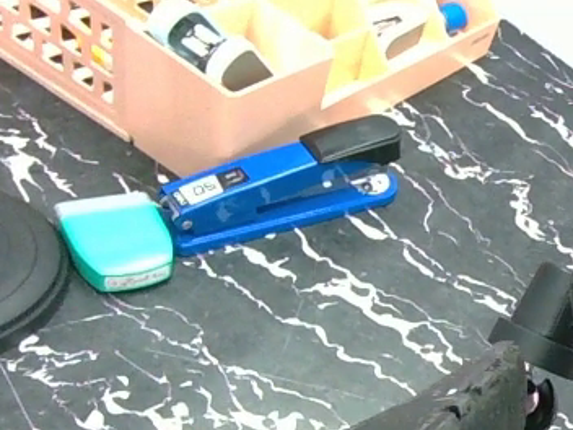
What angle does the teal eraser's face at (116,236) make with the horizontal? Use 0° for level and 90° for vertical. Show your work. Normal (right, down, forward): x=0.16, y=-0.60, z=-0.78
Up: x=0.14, y=-0.67, z=-0.73
Result: 5°
